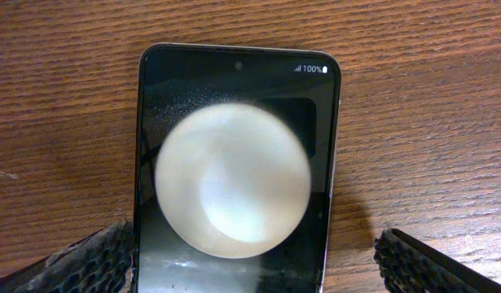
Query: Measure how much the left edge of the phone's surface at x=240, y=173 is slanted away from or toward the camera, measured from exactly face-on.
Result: 6 degrees away
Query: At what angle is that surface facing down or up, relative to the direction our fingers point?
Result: 22 degrees up
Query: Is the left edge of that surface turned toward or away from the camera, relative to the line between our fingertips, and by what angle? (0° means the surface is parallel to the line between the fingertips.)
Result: 1 degree away
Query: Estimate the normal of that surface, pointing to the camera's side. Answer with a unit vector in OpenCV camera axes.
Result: (-0.06, 0.07, -1.00)
